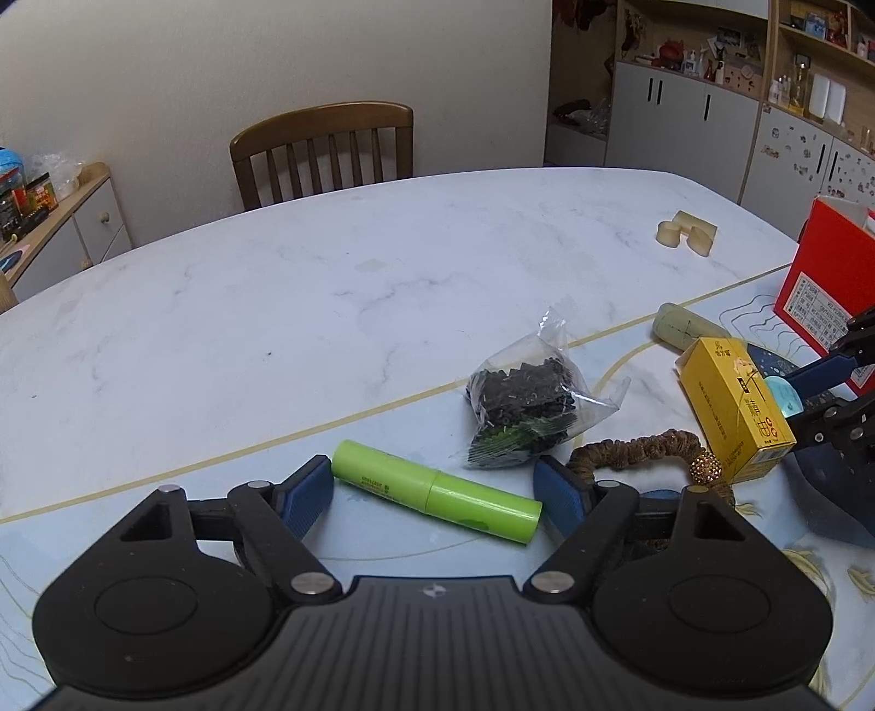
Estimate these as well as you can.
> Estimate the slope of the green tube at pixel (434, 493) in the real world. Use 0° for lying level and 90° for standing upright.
4 deg
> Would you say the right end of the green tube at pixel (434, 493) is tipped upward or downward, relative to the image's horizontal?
Downward
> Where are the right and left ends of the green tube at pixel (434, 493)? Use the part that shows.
(537, 525) and (333, 455)
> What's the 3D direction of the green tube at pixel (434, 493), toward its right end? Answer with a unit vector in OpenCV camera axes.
(0.94, 0.27, -0.20)
